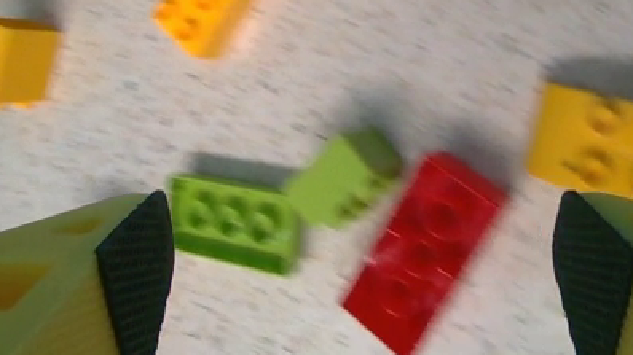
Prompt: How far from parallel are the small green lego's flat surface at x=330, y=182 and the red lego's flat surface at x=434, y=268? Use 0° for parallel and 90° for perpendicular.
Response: 2 degrees.

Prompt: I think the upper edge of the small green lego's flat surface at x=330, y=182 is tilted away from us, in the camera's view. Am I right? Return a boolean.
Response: False

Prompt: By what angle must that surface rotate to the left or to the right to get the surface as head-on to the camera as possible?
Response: Turn it right by 28 degrees.

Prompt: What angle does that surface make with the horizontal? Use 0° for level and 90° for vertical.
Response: 0 degrees.

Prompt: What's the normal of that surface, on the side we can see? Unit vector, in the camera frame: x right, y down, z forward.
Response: x=-0.48, y=0.14, z=-0.87

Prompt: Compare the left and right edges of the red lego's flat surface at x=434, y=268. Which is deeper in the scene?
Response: Left.

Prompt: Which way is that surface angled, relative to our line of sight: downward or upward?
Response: Down.

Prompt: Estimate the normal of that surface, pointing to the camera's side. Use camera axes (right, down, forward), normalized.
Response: x=-0.50, y=0.11, z=-0.86

